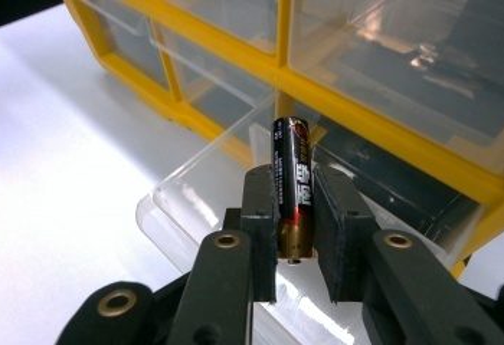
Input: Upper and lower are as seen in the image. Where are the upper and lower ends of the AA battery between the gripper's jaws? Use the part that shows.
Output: (290, 117) and (297, 260)
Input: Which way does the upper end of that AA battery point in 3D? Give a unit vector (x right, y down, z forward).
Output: x=0.01, y=-0.92, z=0.38
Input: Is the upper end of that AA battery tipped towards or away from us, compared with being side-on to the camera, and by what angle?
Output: 21 degrees away from us
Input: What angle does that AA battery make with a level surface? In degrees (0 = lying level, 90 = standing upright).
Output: 13 degrees
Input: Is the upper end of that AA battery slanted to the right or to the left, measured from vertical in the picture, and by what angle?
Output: 3 degrees to the left
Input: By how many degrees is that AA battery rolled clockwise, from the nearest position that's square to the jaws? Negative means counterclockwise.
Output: -1
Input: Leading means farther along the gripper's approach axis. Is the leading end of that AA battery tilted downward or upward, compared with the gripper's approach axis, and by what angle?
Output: 50 degrees upward
